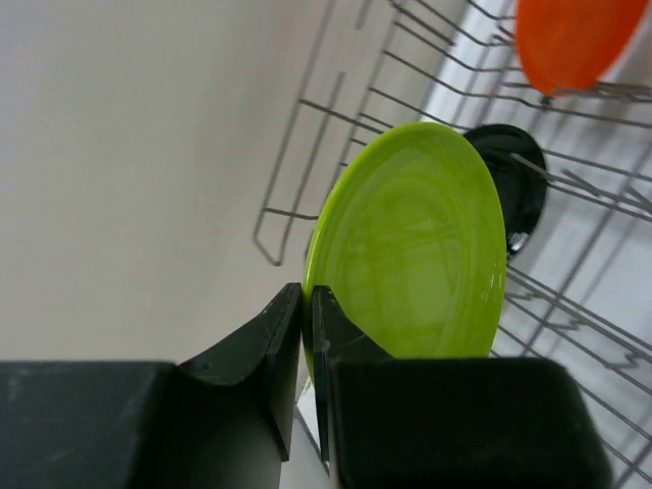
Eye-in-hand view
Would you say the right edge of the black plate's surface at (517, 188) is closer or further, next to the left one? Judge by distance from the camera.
further

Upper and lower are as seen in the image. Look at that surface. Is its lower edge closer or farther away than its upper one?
farther away

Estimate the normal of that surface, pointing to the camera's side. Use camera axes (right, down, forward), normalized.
(0.20, 0.52, -0.83)

